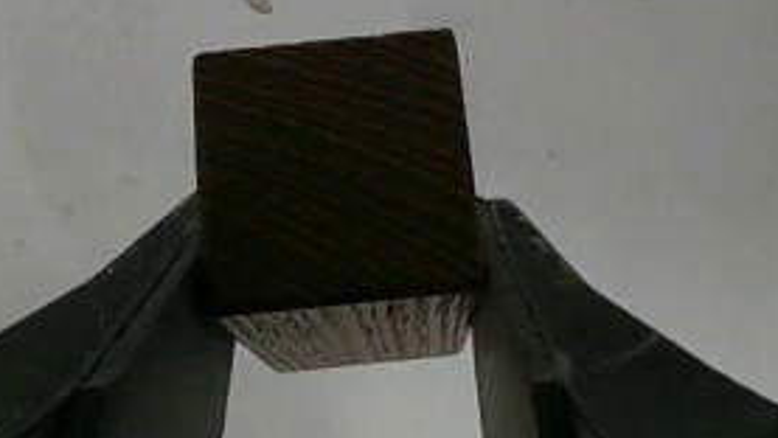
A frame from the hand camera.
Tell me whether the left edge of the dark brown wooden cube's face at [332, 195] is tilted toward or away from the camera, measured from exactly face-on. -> Away from the camera
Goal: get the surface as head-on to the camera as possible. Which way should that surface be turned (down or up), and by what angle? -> Turn it 13° down
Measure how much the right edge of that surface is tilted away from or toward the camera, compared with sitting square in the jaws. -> 5° toward the camera
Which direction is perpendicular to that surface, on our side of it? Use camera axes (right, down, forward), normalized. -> (-0.10, -0.20, -0.97)
